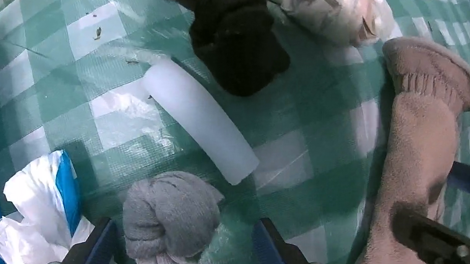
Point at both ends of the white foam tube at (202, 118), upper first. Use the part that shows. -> (154, 63) and (248, 175)
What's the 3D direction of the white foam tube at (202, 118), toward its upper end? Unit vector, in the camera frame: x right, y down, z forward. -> [-0.63, -0.77, -0.03]
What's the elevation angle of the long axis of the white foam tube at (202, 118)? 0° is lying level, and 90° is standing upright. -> 1°
